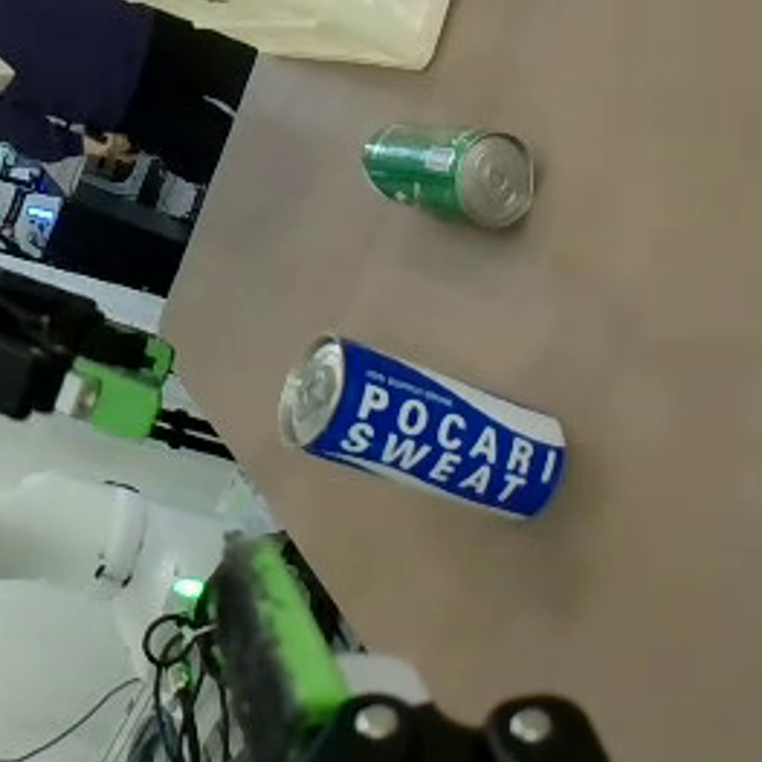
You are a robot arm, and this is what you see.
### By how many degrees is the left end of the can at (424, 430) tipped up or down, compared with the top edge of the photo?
up by 20°

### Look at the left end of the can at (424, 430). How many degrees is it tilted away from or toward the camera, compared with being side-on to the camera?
toward by 30°

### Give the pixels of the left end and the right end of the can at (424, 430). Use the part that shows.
(287, 381) and (561, 480)

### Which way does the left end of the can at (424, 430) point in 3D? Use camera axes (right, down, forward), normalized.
(-0.84, -0.31, -0.44)

